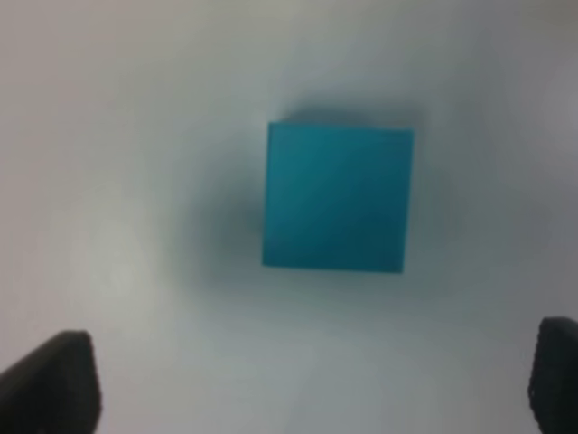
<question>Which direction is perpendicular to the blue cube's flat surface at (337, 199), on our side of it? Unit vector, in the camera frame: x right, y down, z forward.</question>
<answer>x=0.02, y=0.11, z=-0.99</answer>
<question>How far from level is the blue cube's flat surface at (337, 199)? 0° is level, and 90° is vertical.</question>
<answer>1°.</answer>
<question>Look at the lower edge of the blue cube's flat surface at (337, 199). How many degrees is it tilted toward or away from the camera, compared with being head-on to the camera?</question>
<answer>Away from the camera by 4°.</answer>
